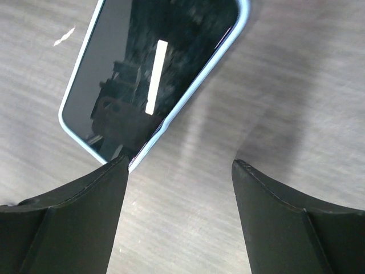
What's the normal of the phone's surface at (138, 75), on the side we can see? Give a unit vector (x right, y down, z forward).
(-0.34, 0.36, -0.87)
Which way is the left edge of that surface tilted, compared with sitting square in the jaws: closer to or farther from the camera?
farther
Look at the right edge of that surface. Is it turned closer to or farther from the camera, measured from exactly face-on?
closer
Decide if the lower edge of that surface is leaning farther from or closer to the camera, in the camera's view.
farther
